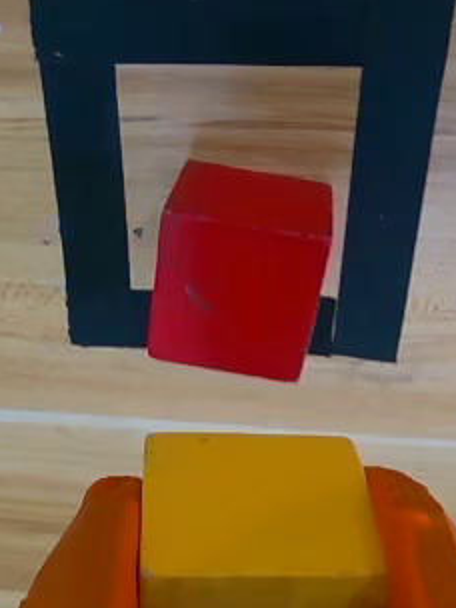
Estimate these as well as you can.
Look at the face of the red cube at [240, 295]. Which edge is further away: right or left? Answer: the left edge
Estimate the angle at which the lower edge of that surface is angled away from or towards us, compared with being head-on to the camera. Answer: 25 degrees away from us
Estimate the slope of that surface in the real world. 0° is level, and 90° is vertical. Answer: 2 degrees
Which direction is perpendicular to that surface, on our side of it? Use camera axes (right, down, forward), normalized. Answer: (-0.15, 0.43, -0.89)
